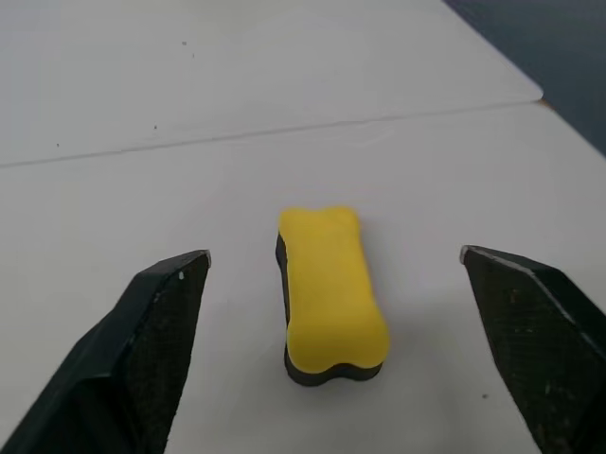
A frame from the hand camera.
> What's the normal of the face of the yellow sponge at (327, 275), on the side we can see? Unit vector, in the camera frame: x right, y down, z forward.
[0.10, -0.65, -0.75]
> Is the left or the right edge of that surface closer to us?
the left edge
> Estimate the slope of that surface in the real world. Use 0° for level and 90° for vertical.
4 deg
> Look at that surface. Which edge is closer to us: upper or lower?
the lower edge
